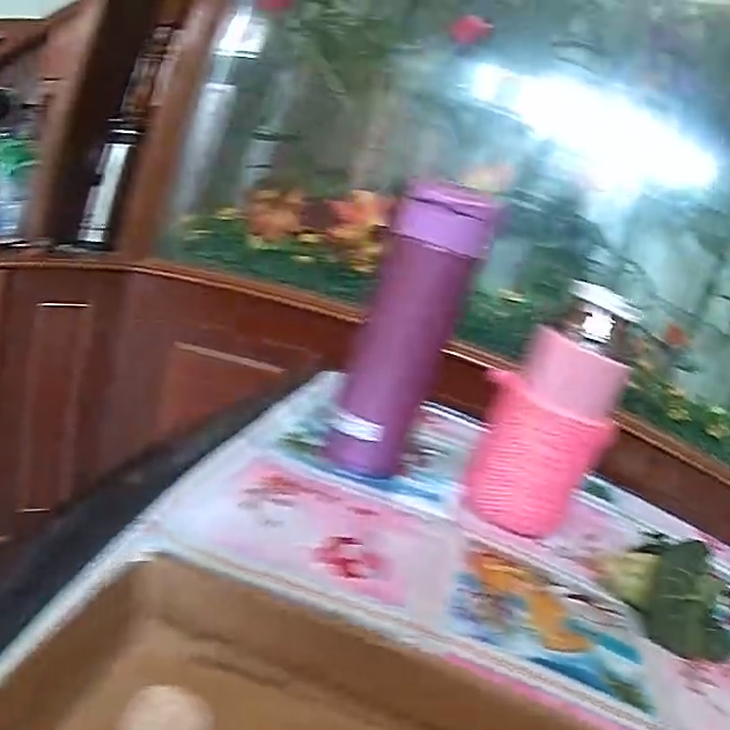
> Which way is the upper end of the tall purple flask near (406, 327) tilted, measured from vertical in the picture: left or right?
right
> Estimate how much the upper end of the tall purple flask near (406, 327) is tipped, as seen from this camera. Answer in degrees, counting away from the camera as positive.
-8
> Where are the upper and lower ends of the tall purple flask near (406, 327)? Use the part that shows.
(460, 185) and (355, 474)
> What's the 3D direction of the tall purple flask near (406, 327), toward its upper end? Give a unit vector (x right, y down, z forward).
x=0.30, y=-0.94, z=-0.20
